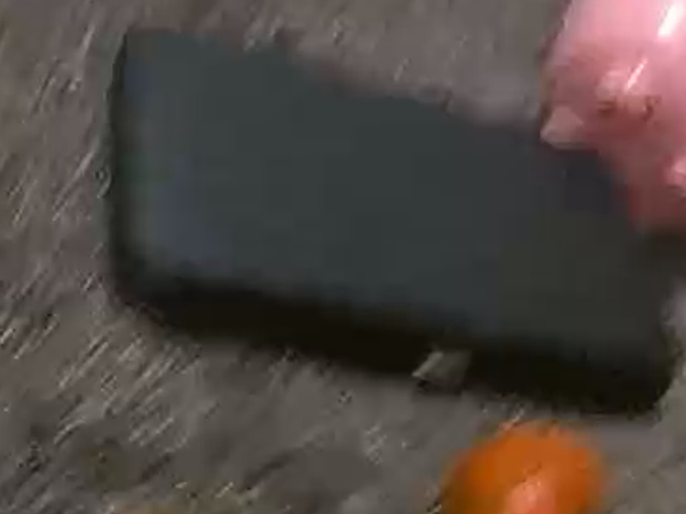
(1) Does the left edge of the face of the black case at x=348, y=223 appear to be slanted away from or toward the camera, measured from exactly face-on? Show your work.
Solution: Normal (right, down, forward): x=0.44, y=-0.62, z=-0.65
Result: toward
